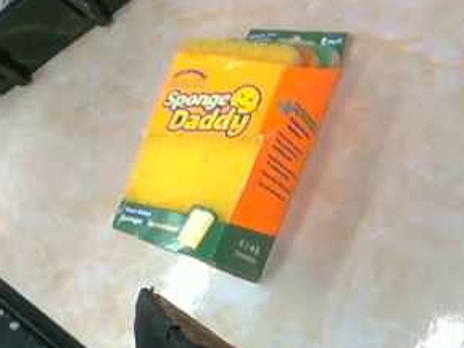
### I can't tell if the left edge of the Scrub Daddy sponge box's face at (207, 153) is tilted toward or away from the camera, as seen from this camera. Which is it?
Away from the camera

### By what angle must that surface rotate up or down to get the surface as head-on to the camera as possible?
Turn it down by 20°

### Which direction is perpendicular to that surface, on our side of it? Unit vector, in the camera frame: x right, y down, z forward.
[-0.39, -0.28, -0.88]

